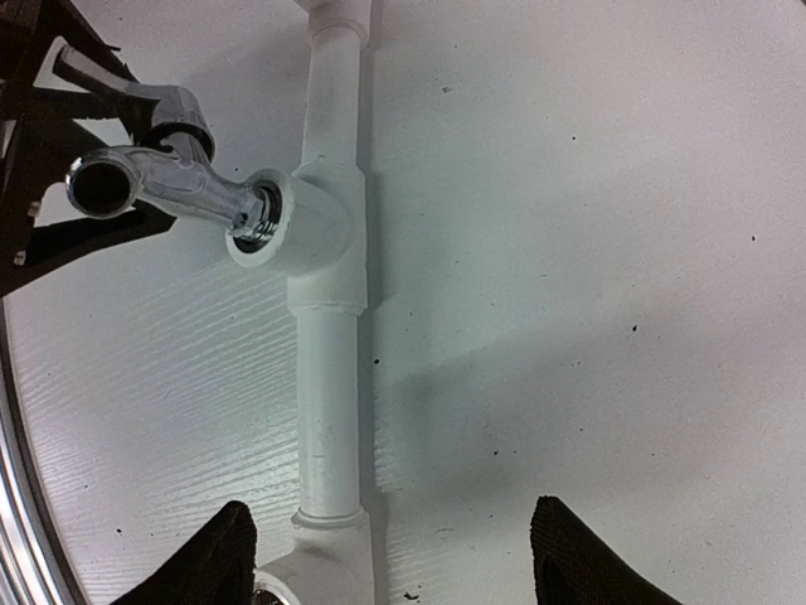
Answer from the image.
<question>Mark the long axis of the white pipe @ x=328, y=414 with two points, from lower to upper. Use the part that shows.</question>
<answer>x=330, y=518 and x=329, y=309</answer>
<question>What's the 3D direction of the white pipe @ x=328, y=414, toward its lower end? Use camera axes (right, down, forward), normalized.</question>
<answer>(0.01, 0.98, -0.18)</answer>
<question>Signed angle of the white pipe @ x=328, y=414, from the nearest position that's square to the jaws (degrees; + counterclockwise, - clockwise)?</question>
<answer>0</answer>
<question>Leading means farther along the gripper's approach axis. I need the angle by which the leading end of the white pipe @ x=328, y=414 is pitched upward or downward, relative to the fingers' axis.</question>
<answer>Up by 54°.</answer>
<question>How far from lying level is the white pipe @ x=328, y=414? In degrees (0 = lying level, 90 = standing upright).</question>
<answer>2°.</answer>
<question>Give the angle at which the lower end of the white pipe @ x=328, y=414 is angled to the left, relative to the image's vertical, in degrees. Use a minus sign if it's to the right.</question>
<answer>0</answer>
